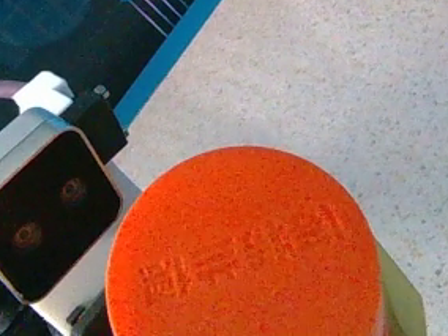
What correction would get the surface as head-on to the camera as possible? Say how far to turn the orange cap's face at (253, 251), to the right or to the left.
turn it 7 deg right

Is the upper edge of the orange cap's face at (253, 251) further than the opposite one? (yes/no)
yes

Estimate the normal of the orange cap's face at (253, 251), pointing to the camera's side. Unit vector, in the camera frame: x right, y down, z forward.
(-0.14, -0.57, -0.81)

